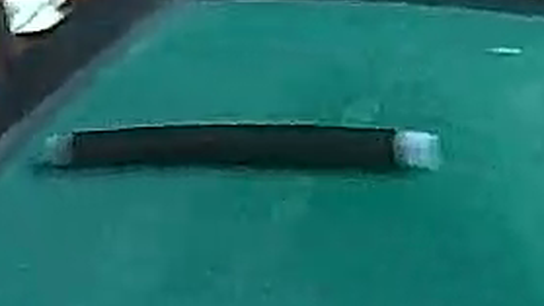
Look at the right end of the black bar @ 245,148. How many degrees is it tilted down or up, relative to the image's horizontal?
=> down by 1 degree
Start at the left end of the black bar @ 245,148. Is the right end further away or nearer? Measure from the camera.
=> nearer
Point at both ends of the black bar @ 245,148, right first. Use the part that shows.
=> 442,158 and 48,153
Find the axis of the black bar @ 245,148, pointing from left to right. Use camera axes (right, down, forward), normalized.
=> x=0.95, y=-0.02, z=-0.31
